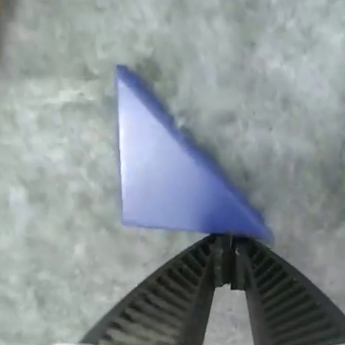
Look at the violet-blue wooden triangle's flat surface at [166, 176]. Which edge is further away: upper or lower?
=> the lower edge
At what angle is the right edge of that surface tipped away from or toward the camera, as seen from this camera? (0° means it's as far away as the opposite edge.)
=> 13 degrees toward the camera
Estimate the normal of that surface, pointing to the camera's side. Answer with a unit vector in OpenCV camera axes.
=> x=-0.19, y=0.31, z=-0.93
